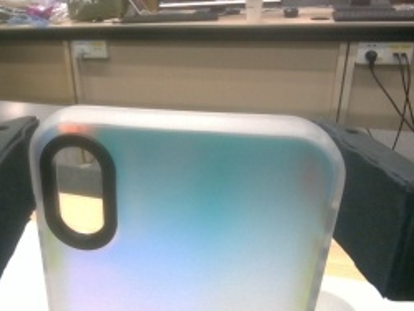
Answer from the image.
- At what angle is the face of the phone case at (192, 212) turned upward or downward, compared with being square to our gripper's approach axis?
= 0 degrees
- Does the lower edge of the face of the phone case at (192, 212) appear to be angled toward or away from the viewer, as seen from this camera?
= away from the viewer
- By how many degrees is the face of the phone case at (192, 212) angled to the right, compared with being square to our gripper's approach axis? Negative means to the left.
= -2
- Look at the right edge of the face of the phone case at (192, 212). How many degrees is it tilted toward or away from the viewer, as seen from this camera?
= 7 degrees away from the viewer
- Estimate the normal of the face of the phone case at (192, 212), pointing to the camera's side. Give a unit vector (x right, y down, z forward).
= [0.14, 0.41, -0.90]
